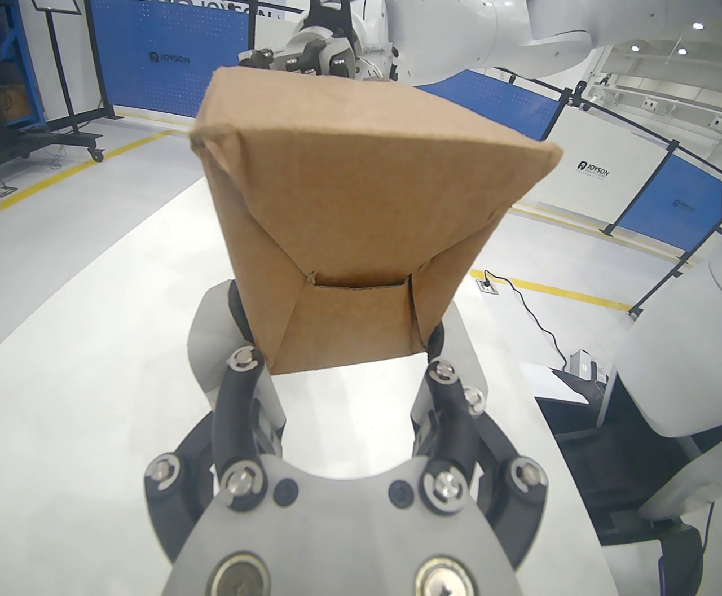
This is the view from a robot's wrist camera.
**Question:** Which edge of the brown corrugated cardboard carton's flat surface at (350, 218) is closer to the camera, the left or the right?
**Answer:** the left edge

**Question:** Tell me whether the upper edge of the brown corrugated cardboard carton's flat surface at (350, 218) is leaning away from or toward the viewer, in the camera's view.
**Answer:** toward the viewer

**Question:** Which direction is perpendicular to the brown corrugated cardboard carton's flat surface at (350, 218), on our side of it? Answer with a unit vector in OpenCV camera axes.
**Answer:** [0.21, 0.72, -0.67]

